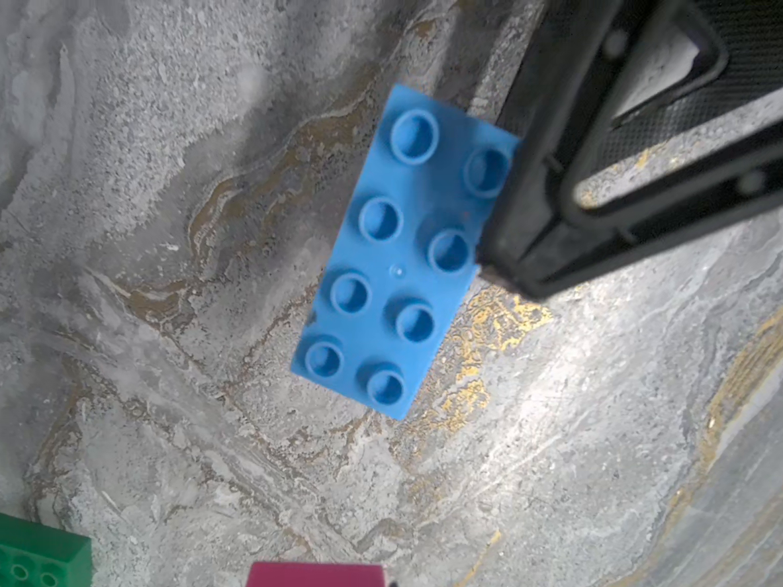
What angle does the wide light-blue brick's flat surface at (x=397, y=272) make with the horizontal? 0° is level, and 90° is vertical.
3 degrees.

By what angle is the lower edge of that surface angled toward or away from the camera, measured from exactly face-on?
8 degrees away from the camera.

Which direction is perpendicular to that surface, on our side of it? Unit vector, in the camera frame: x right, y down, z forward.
(-0.04, 0.18, -0.98)

